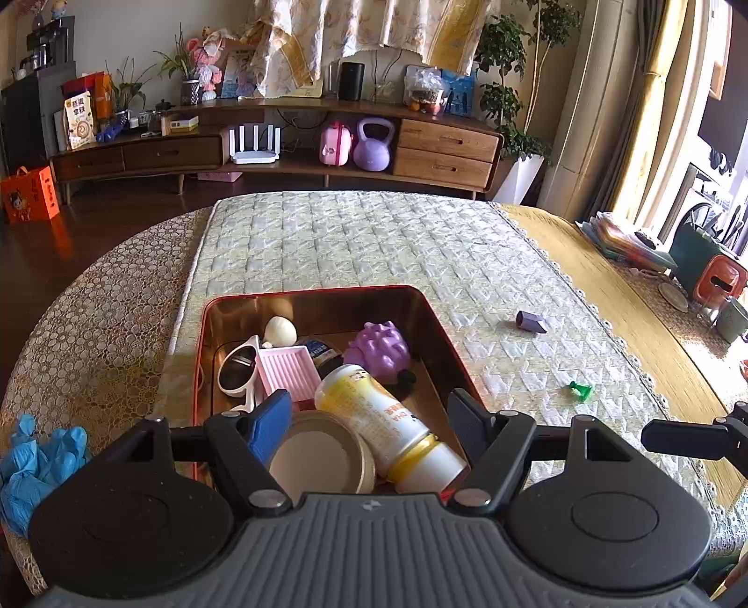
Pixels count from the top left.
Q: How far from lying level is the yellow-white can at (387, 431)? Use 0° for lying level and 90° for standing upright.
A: 2°
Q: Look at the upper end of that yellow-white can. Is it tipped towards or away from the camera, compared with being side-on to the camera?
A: away from the camera
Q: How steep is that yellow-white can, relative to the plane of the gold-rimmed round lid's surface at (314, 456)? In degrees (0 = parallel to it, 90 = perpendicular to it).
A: 11°
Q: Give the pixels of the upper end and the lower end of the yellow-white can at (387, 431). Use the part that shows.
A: (332, 370) and (444, 490)
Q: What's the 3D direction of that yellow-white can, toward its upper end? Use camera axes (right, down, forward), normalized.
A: [-0.64, -0.58, 0.51]
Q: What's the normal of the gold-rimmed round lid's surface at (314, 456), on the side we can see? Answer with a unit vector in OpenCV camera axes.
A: [-0.30, -0.63, -0.72]
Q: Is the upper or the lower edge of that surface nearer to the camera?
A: the lower edge
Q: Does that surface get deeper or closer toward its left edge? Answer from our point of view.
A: deeper
